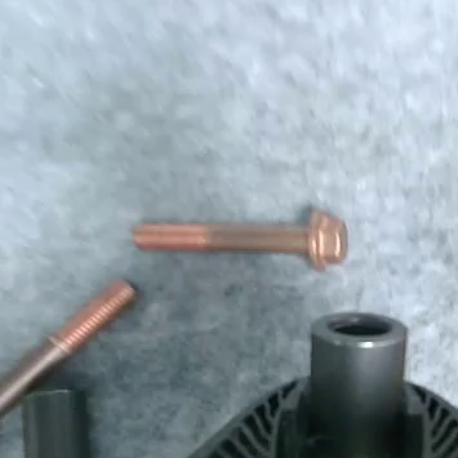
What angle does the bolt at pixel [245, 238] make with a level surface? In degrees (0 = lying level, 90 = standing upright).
6°

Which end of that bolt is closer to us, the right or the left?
right

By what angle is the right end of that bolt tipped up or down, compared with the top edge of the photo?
1° down

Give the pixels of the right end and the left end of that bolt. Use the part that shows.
[346, 241] and [134, 236]

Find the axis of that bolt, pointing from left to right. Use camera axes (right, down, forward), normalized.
x=0.91, y=0.00, z=-0.42

